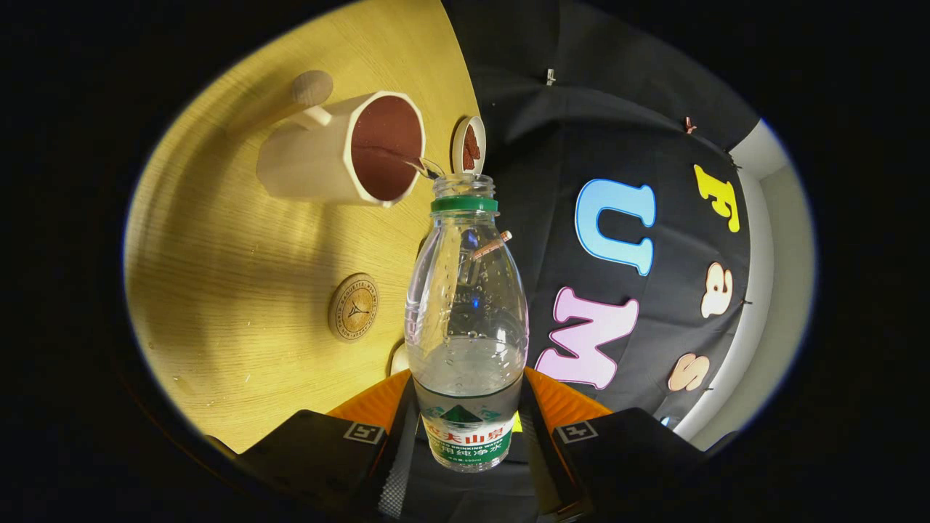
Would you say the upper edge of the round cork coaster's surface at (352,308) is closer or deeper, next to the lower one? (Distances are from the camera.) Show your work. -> Normal (right, down, forward): x=0.96, y=0.11, z=-0.25
Result: closer
